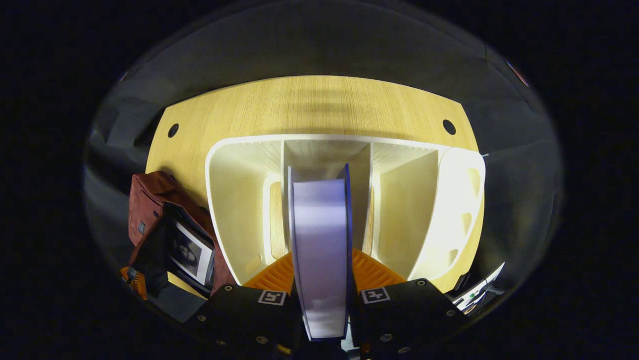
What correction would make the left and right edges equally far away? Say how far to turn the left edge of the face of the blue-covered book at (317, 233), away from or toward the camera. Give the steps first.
Normal (right, down, forward): x=0.04, y=-0.17, z=-0.98
Result: Turn it 2° away from the camera
